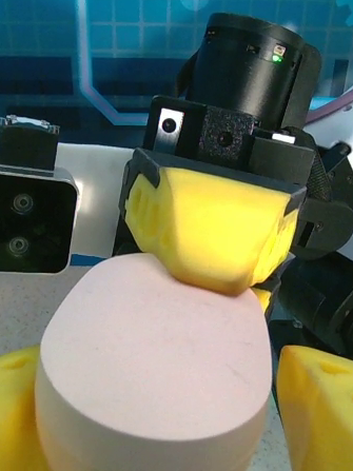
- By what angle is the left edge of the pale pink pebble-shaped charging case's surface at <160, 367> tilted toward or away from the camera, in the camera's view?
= Toward the camera by 13 degrees
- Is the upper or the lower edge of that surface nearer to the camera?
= The lower edge
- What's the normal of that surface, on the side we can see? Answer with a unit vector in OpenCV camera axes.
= x=0.18, y=-0.86, z=-0.48
